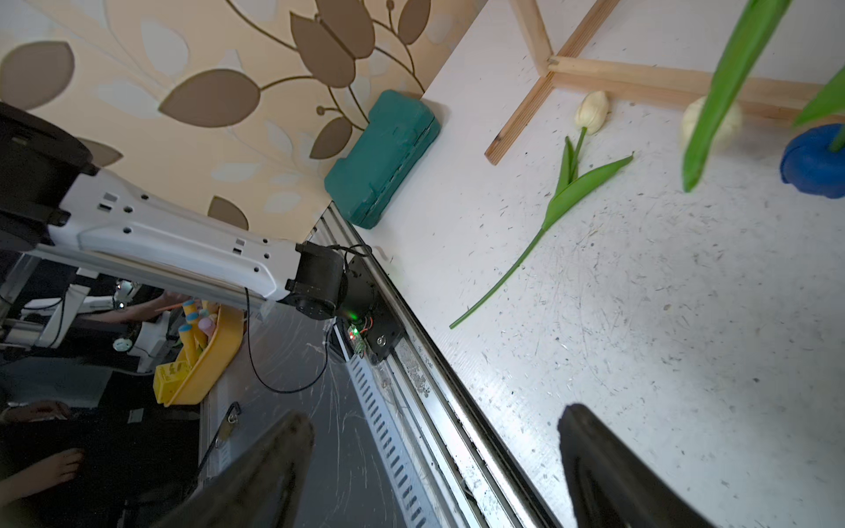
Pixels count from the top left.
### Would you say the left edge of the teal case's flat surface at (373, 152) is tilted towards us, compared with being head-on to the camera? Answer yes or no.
no

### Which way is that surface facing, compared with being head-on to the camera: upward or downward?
up

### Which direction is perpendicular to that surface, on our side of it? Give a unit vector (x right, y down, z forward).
(-0.61, -0.33, -0.72)

